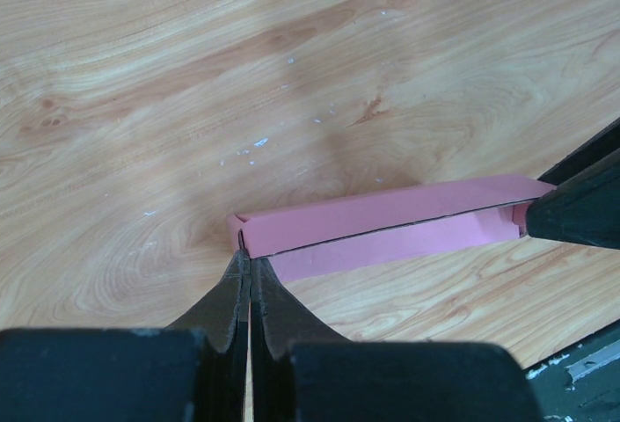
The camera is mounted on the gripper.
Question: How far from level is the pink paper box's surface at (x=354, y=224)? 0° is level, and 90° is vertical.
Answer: 58°

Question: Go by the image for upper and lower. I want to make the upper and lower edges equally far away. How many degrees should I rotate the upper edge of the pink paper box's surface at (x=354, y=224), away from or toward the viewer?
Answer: turn it toward the viewer by 55°

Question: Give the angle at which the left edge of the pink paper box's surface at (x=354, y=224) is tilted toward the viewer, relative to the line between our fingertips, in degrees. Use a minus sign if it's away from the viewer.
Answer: -4

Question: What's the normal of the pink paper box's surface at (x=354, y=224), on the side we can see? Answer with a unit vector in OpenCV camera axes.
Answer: x=0.03, y=-0.83, z=-0.55

